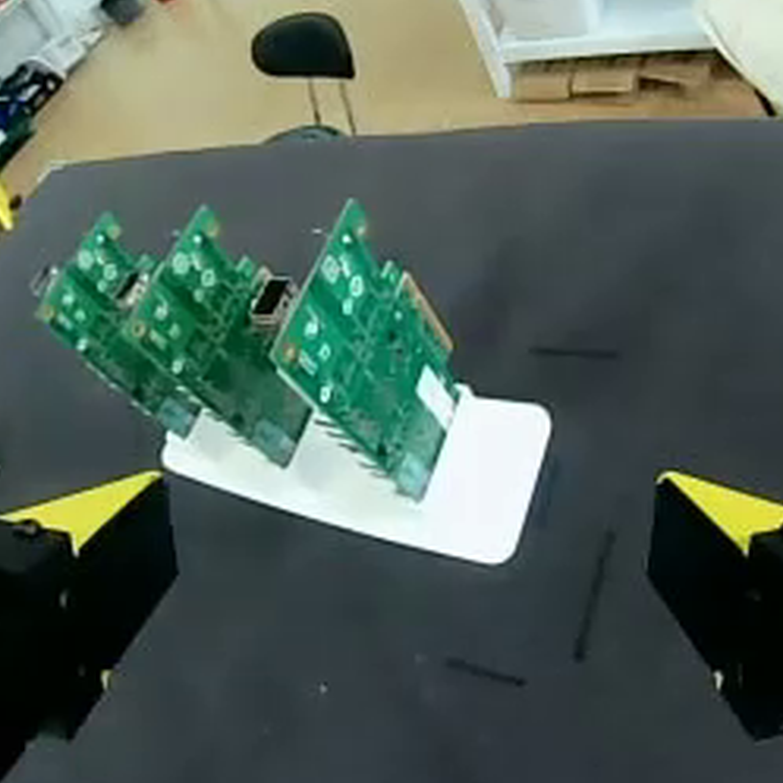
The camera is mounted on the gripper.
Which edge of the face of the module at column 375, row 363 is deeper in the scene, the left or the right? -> right
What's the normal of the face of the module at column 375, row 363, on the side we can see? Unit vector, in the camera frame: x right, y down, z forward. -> x=0.84, y=0.11, z=-0.53
